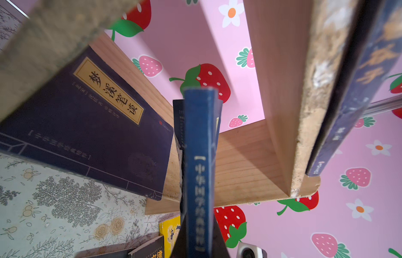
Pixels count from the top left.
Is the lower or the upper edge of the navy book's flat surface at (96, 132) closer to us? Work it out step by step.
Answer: Normal (right, down, forward): [0.90, -0.31, -0.32]
Result: Lower.
